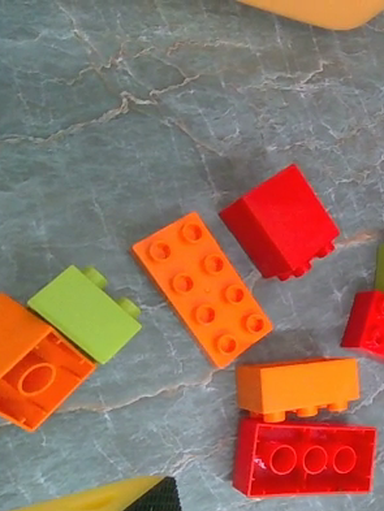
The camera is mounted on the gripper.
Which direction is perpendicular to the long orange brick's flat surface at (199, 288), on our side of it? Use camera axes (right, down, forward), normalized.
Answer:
(0.25, -0.16, -0.96)
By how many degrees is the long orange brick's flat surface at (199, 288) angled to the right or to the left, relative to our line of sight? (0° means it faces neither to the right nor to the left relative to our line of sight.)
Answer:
To the right by 15°
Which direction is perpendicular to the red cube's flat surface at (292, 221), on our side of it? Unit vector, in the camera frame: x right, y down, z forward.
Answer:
(0.25, -0.16, -0.95)
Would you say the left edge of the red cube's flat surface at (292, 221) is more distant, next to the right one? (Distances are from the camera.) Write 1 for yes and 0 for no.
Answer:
0
